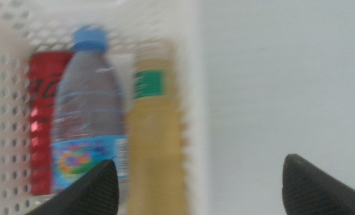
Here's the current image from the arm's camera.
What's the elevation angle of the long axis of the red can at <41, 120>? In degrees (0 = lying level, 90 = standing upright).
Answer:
2°
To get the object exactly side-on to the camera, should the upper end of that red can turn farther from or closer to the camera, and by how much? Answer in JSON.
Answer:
{"turn": "closer", "degrees": 4}
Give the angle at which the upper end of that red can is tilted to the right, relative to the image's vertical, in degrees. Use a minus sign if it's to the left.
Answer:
2
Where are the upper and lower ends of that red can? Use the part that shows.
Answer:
<43, 48> and <39, 195>
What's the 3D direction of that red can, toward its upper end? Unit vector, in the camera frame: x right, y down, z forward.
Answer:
(-0.03, -0.99, 0.11)
